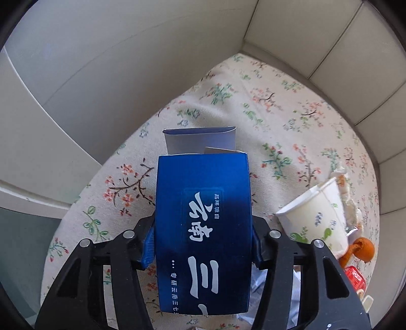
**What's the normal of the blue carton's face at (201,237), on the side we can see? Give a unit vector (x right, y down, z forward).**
x=-0.07, y=-0.32, z=-0.95

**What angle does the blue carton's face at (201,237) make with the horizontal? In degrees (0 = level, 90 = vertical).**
10 degrees

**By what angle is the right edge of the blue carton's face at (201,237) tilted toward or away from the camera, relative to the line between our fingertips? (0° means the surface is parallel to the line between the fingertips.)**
toward the camera by 5 degrees

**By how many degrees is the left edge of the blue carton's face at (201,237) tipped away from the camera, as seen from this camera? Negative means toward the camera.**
4

